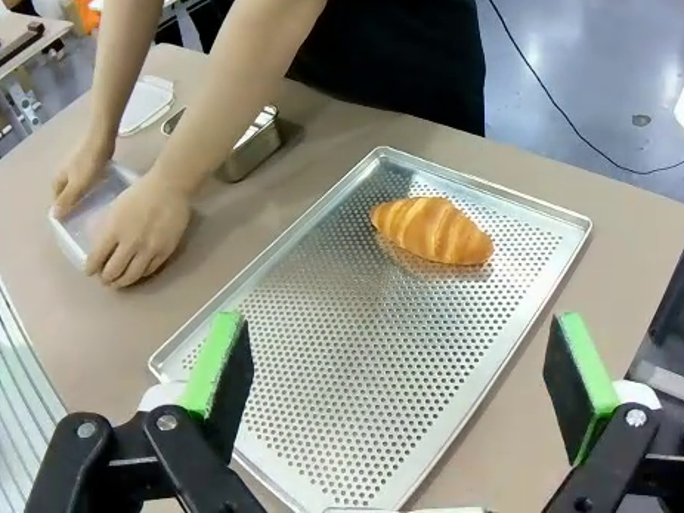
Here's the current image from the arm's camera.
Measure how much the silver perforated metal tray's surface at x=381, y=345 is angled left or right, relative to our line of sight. left by 14°
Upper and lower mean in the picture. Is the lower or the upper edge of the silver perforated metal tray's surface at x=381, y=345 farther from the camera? upper
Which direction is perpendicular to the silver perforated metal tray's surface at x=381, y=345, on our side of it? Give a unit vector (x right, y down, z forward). (-0.26, -0.63, -0.73)
